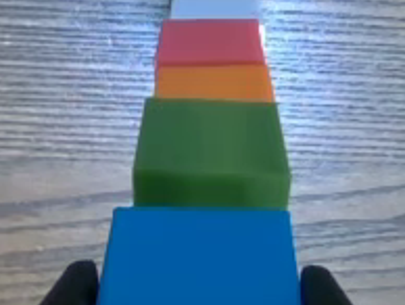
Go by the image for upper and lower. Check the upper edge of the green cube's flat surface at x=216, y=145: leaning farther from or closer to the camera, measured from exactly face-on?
Farther from the camera.
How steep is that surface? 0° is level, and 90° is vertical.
82 degrees.
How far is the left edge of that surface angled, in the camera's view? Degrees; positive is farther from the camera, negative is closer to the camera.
-5
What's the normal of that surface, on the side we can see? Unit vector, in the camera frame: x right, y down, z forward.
x=0.04, y=-0.79, z=-0.62
